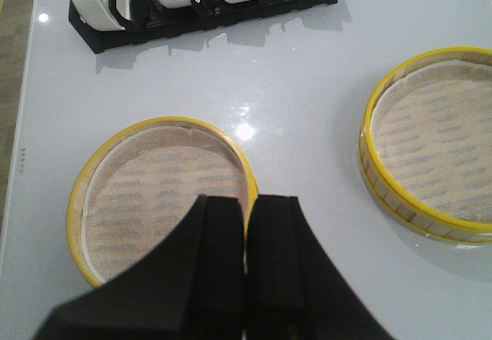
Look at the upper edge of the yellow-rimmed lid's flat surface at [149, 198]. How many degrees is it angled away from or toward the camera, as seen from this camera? away by 18°
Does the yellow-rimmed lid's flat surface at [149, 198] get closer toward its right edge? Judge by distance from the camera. yes
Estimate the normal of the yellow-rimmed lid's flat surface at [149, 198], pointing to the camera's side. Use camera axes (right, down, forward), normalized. x=-0.15, y=-0.35, z=-0.92
